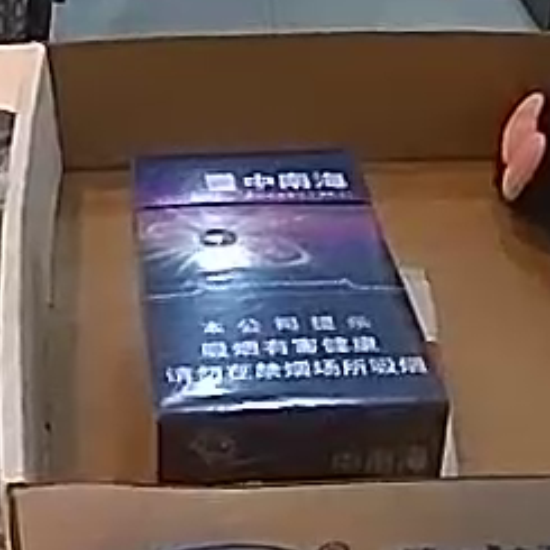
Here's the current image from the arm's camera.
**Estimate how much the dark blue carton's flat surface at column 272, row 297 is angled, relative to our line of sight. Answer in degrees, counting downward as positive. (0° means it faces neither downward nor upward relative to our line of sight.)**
-58

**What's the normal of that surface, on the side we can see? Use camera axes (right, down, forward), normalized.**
[0.04, -0.85, -0.52]

